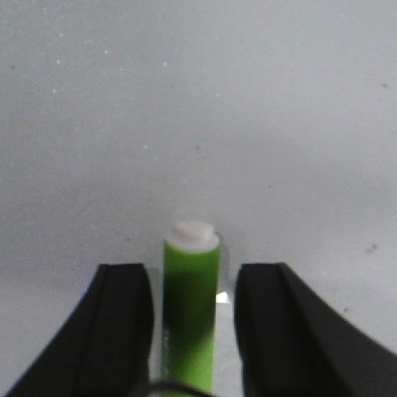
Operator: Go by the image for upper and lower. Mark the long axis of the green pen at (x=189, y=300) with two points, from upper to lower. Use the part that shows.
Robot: (x=191, y=220) and (x=187, y=390)
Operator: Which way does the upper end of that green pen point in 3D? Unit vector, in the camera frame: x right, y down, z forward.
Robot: x=0.02, y=-0.95, z=-0.32
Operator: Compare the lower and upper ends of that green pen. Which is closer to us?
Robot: Upper
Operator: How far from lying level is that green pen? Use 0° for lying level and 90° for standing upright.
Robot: 5°
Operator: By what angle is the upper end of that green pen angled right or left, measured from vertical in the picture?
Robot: Right by 1°
